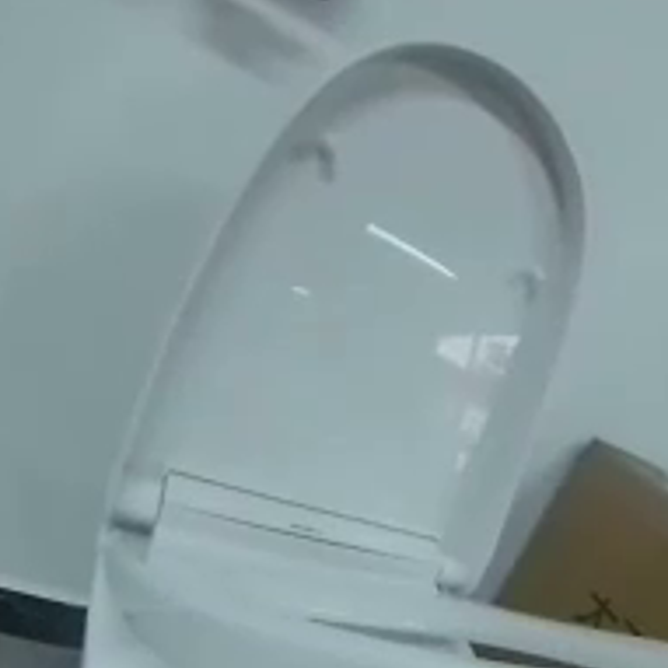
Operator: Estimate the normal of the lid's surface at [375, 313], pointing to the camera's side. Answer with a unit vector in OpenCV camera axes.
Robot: (0.26, 0.06, -0.96)
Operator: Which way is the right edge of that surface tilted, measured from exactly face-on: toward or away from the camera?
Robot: away
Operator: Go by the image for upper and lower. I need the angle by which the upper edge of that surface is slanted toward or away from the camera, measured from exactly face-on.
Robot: toward by 2°
